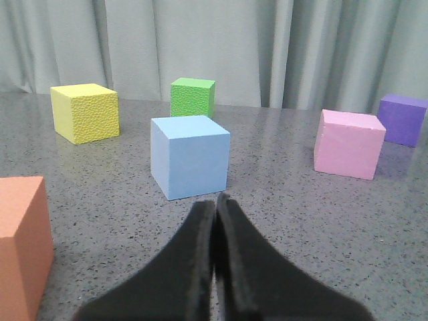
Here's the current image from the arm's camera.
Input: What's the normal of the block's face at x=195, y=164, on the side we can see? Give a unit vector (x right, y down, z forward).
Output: (0.43, 0.40, -0.81)
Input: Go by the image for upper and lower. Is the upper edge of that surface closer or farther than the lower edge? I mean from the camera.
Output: Closer.
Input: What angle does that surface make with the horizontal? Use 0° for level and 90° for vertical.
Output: 90°.
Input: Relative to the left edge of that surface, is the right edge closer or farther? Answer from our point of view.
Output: Farther.
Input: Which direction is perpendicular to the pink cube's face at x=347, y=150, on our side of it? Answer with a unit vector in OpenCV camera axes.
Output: (-0.27, 0.38, -0.88)
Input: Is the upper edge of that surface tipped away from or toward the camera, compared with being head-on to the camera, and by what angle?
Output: 21° toward the camera.
